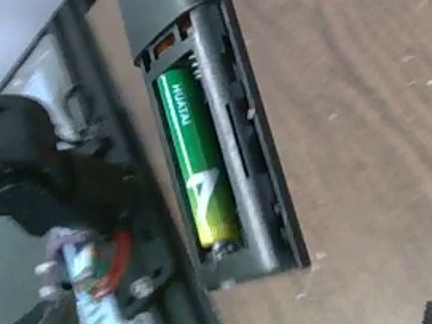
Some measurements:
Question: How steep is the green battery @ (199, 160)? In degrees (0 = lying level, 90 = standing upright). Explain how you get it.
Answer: Ends: upper (172, 69); lower (227, 253)
Axis, lower to upper (right, down, forward): [-0.29, -0.94, 0.20]
Up: [-0.69, -0.25, -0.68]
Result: 17 degrees.

